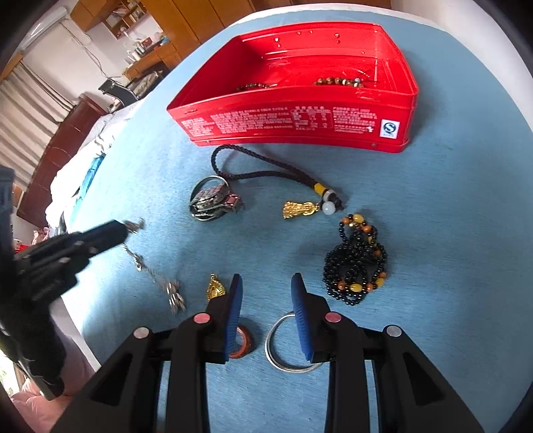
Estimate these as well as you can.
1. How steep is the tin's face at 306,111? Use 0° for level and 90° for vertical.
90°
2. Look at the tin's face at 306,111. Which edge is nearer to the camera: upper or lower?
upper
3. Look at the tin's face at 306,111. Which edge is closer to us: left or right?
right
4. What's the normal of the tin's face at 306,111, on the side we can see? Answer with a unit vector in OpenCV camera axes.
(-0.26, 0.91, -0.32)
